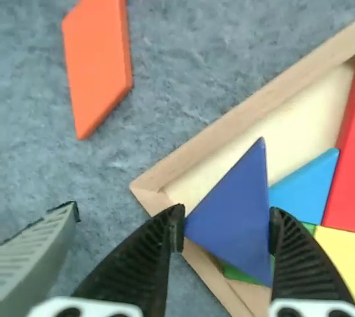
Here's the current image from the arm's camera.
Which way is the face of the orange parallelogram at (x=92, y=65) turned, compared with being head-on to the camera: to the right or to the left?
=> to the left
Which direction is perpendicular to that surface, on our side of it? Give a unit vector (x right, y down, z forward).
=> [-0.19, 0.24, -0.95]
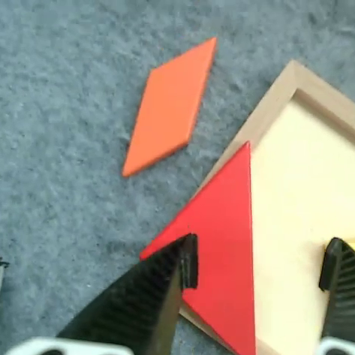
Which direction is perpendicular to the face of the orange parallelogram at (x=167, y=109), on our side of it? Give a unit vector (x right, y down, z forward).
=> [-0.14, -0.02, -0.99]
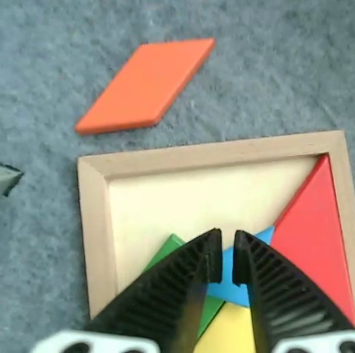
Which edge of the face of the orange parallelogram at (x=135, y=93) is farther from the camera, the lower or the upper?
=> the upper edge
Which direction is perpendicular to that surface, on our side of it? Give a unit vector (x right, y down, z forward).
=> [-0.05, -0.11, -0.99]
